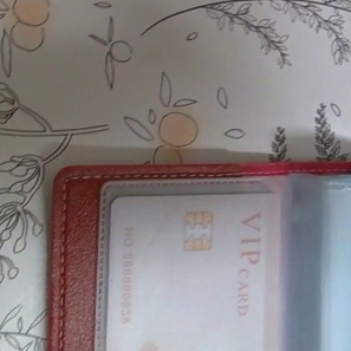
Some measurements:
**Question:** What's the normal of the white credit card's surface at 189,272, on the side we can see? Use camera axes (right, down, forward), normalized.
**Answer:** x=0.34, y=0.20, z=-0.92

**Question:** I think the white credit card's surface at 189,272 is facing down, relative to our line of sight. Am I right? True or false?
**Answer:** True

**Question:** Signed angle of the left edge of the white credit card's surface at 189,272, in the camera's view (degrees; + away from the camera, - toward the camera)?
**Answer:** -23

